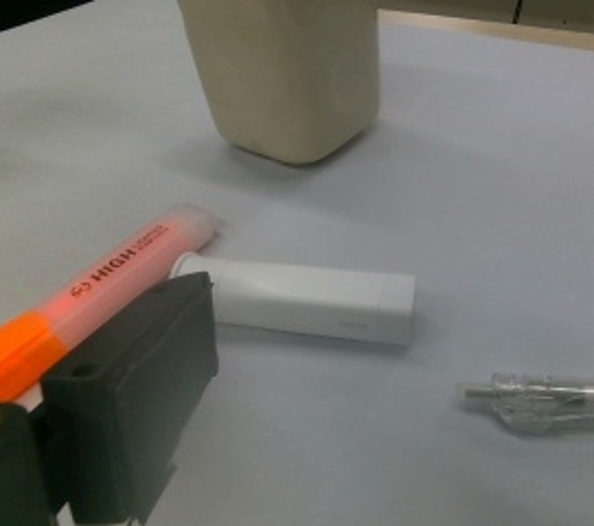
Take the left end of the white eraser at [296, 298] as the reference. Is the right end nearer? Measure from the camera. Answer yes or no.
yes

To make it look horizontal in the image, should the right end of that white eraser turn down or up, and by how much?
turn it 8° up

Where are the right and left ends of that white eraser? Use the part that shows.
[414, 314] and [170, 281]

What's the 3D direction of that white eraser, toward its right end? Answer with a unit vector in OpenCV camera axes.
x=0.96, y=0.12, z=-0.27

